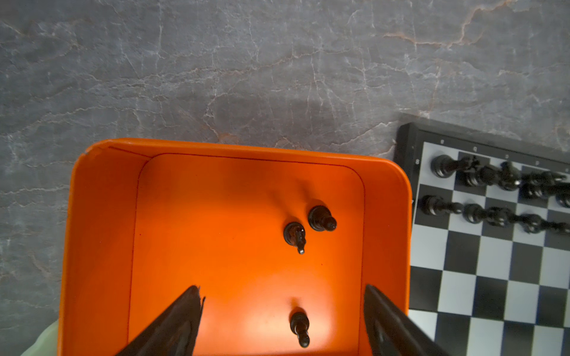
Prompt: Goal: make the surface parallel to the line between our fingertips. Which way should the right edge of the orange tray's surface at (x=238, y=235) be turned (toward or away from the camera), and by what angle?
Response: Turn it 6° toward the camera

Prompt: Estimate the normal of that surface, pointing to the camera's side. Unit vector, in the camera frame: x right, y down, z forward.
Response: [0.12, -0.03, -0.99]

